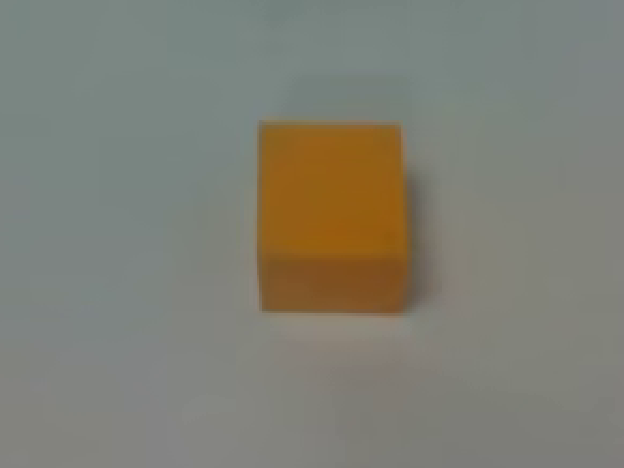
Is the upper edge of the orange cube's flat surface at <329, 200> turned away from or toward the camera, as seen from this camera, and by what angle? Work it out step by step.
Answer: Normal (right, down, forward): [0.01, -0.42, -0.91]
Result: 26° away.
